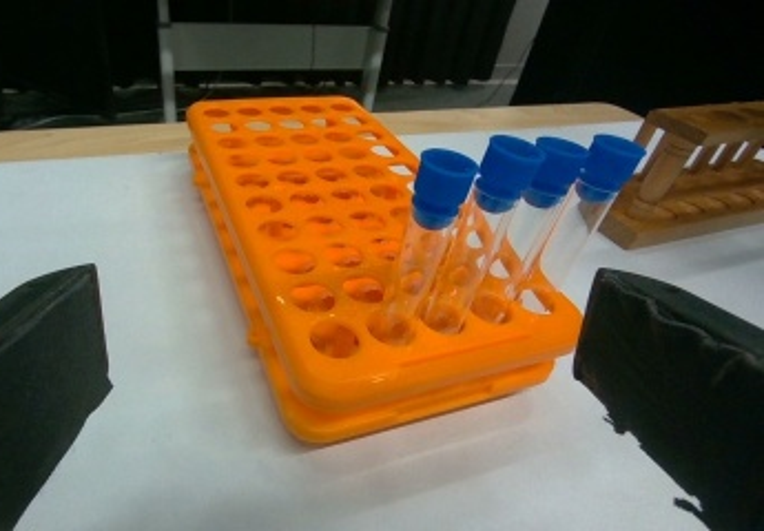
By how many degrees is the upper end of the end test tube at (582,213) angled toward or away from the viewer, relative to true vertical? Toward the viewer by 5 deg.
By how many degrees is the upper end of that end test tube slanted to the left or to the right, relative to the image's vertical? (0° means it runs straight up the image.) To the right by 31 deg.
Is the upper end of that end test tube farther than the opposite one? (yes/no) No.
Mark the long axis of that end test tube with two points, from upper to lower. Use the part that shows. (627,139) and (542,280)
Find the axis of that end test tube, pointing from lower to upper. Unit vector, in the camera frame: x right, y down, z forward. x=0.19, y=-0.72, z=-0.67
